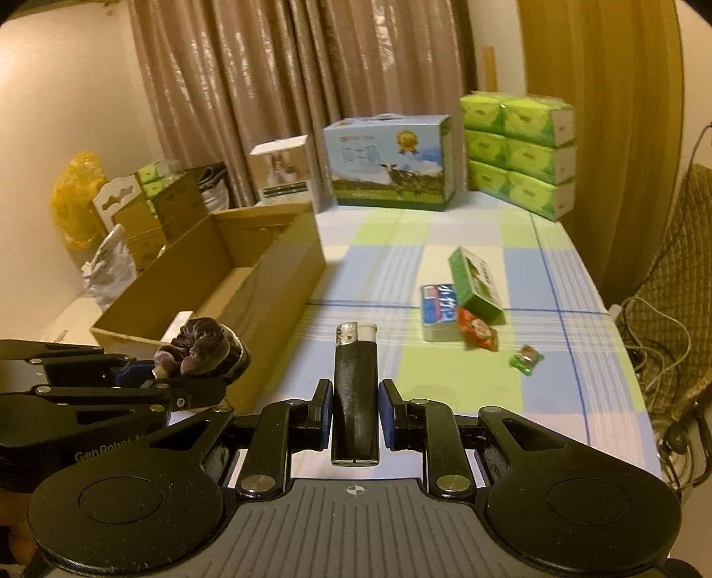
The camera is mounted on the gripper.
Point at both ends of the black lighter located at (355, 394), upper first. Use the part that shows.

(357, 322) and (354, 466)

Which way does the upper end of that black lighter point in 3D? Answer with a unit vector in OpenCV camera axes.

[0.02, -0.75, 0.67]

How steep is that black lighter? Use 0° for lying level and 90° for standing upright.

11°

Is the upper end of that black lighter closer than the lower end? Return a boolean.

false

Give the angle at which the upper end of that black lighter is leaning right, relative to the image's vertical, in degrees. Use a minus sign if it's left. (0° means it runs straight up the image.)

1

